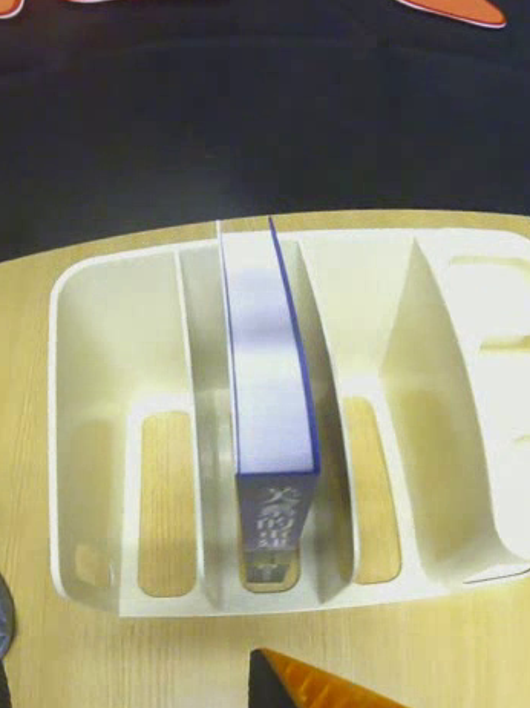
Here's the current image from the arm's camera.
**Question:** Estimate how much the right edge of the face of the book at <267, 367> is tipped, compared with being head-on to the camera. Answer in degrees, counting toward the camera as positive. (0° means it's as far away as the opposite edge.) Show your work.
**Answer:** Normal (right, down, forward): x=0.03, y=-0.65, z=-0.76
Result: -3

